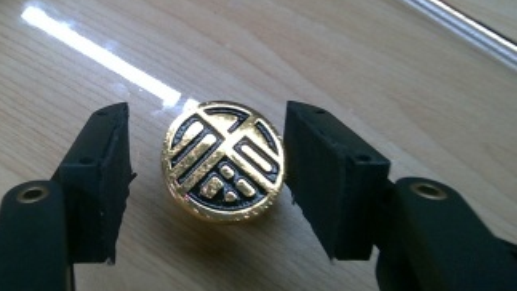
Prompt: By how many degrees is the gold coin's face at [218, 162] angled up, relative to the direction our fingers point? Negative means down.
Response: 34

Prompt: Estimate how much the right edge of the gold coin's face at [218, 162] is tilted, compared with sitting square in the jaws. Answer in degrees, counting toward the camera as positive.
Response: 0

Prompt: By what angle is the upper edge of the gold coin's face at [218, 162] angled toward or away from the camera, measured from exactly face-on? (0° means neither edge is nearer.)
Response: 8° away

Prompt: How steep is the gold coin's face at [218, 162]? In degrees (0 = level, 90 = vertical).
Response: 10°

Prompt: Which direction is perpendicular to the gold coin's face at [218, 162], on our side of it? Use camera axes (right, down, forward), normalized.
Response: [0.22, -0.18, -0.96]

